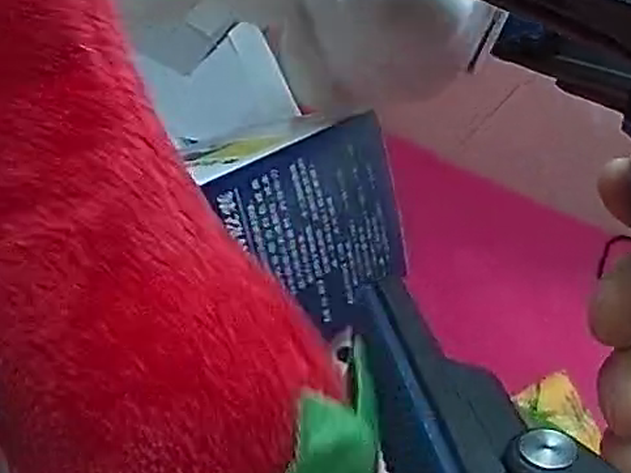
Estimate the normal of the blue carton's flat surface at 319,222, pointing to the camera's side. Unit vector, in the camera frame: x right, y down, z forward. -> [0.80, -0.02, -0.60]
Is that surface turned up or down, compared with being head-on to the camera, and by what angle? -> 3° up.
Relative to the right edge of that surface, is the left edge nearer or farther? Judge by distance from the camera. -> Nearer.
